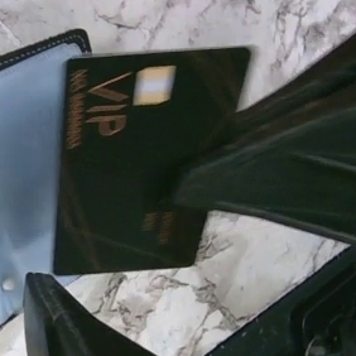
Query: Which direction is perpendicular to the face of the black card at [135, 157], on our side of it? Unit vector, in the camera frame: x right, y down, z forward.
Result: (0.36, 0.49, -0.80)
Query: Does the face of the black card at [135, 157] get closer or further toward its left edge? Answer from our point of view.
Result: Closer.
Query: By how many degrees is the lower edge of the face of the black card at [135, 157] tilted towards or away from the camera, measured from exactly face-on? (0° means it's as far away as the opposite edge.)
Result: Away by 28 degrees.
